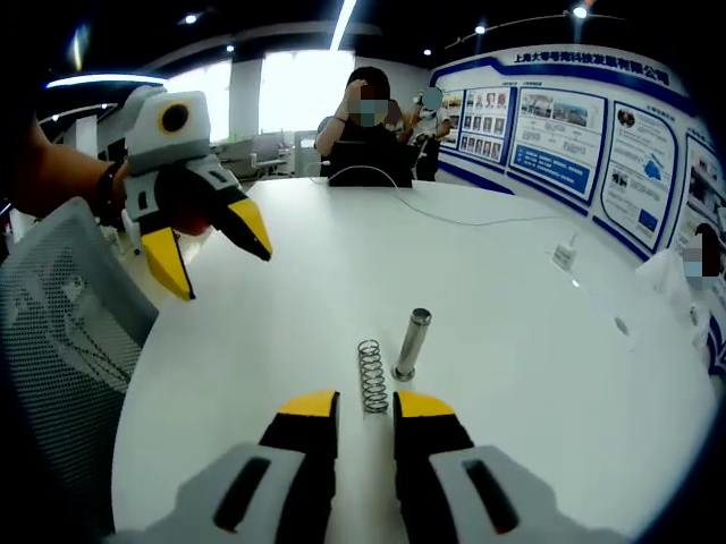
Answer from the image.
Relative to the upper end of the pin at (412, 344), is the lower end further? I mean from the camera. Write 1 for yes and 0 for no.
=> 1
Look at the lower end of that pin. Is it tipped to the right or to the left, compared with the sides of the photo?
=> left
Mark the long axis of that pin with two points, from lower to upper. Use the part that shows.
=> (400, 381) and (423, 308)
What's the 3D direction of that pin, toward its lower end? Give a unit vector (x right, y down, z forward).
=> [-0.05, 0.84, 0.55]
